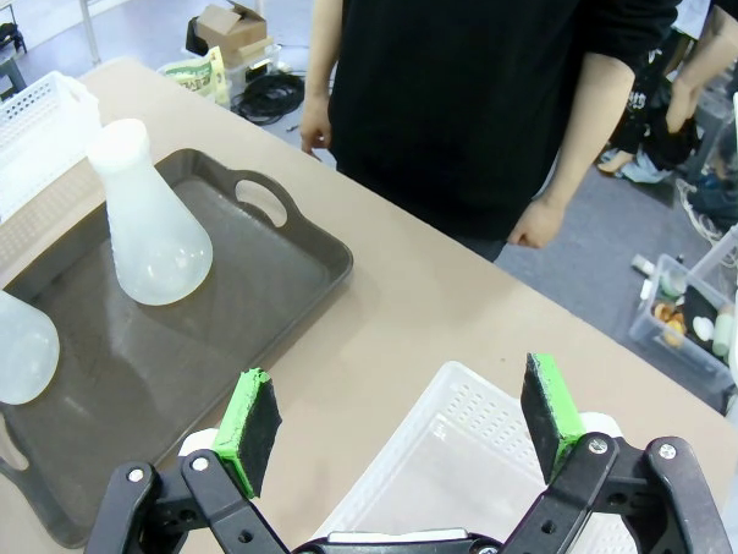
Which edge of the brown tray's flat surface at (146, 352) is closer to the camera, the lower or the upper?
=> Lower.
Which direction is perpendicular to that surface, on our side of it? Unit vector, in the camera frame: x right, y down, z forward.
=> [0.06, -0.56, -0.82]
